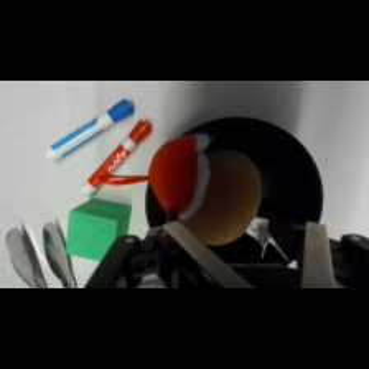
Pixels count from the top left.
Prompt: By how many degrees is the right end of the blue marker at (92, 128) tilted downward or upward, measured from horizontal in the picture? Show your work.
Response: Ends: right (133, 102); left (48, 156)
Result: Up by 32 degrees

